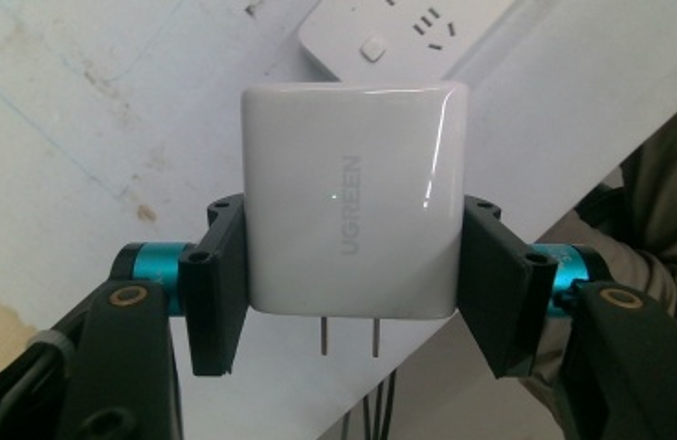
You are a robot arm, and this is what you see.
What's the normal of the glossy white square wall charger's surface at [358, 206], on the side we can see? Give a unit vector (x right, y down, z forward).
[0.05, 0.20, -0.98]
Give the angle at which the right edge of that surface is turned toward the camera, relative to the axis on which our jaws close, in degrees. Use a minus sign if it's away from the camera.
1
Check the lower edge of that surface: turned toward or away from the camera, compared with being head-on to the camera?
Away.
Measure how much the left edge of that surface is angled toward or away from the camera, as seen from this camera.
Toward by 6 degrees.
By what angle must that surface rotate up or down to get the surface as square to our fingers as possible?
Turn it down by 6 degrees.
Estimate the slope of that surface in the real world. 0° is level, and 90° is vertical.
4 degrees.
